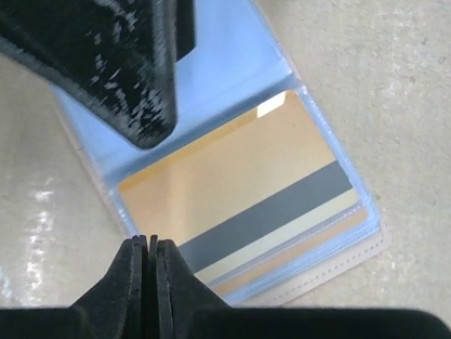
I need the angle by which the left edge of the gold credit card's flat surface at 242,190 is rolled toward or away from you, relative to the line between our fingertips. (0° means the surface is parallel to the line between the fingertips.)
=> 8 degrees away
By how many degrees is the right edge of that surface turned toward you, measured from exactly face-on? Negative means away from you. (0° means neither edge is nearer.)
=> -3
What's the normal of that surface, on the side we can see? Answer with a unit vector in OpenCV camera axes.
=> x=0.02, y=-0.08, z=-1.00
